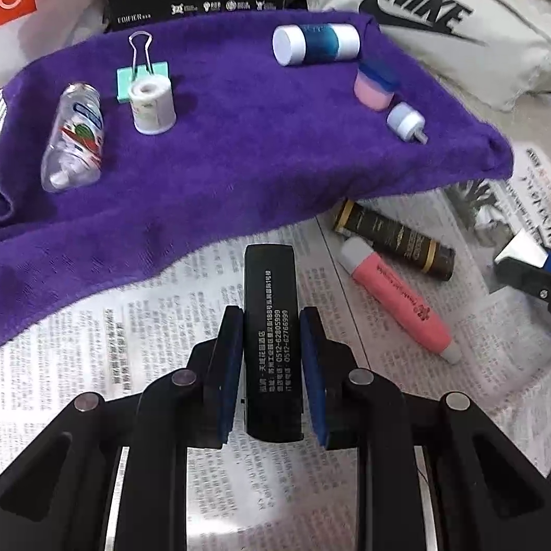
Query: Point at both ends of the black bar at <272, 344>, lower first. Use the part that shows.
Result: <277, 443> and <266, 243>
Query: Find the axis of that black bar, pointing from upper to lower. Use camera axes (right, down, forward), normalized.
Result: [0.06, 0.93, -0.36]
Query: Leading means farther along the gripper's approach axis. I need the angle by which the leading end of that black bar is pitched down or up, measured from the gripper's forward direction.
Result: up by 46°
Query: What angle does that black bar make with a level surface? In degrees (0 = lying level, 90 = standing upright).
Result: 2°
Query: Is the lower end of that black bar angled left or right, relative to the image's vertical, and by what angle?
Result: right by 3°
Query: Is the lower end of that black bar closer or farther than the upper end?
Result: closer
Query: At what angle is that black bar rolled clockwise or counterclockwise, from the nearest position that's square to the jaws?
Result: counterclockwise by 4°
